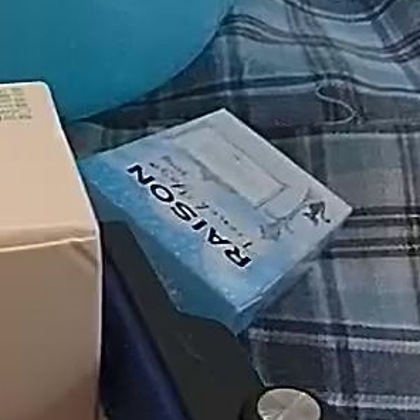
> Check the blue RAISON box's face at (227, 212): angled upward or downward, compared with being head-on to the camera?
Up
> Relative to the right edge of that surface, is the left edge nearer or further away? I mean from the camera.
Nearer
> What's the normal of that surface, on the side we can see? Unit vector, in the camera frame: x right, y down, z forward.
[0.48, -0.75, -0.46]
